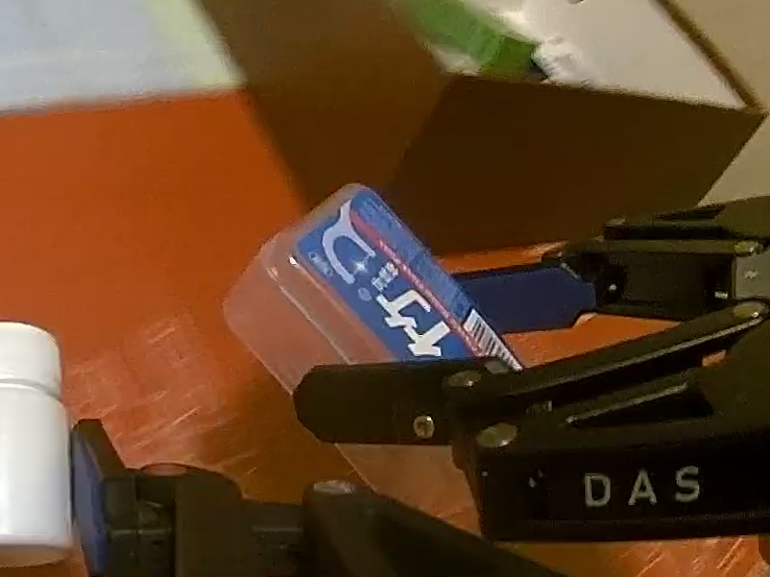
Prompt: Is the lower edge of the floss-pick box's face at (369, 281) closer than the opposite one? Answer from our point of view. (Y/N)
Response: Y

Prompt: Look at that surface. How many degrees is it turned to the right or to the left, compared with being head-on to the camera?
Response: 31 deg right

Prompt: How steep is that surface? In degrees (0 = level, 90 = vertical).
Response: 9 deg

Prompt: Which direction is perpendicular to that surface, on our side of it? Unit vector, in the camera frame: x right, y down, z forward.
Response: x=0.48, y=-0.45, z=-0.76

